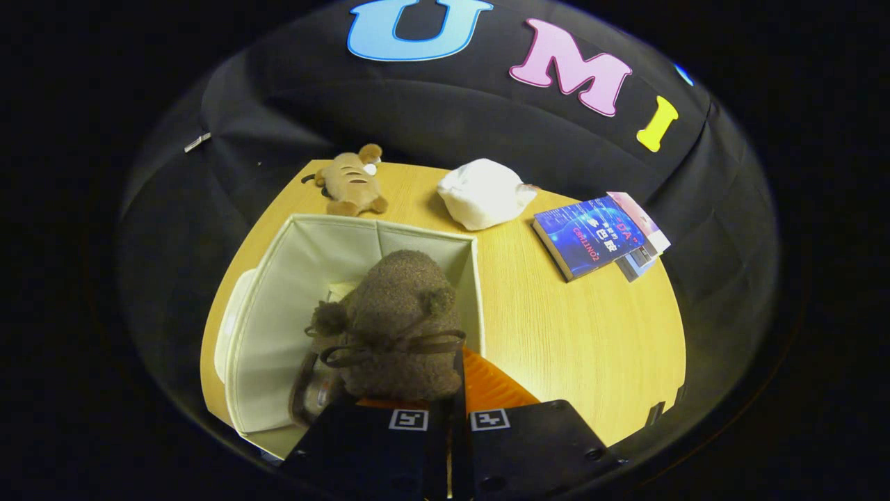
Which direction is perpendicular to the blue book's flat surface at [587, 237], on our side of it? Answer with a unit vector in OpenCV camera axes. (-0.11, -0.51, -0.86)
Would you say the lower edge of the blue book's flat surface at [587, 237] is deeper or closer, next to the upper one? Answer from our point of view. Closer.
